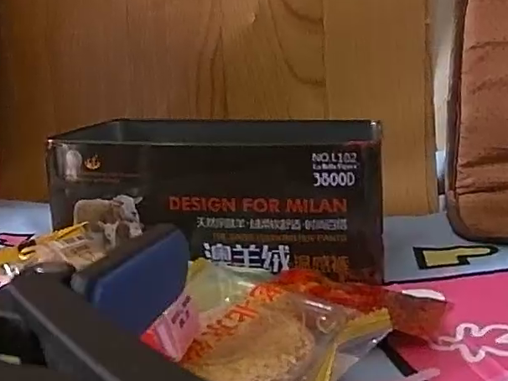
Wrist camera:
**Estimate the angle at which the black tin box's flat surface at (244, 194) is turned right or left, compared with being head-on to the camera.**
12° left

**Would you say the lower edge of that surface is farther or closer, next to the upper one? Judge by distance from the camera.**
Farther

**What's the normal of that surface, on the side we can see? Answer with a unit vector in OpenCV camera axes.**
(-0.19, 0.20, -0.96)

